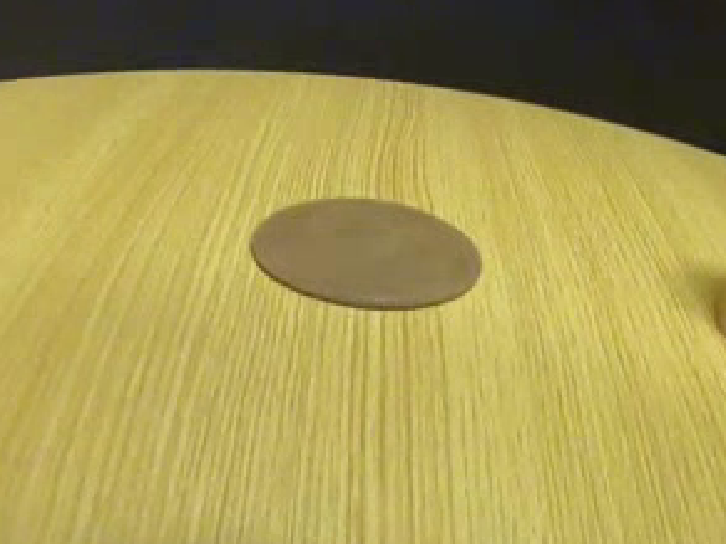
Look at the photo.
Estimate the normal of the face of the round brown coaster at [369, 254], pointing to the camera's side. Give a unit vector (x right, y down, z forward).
(0.15, -0.82, -0.55)
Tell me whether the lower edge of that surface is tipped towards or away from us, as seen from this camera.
Towards.
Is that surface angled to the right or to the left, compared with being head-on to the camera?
Right.
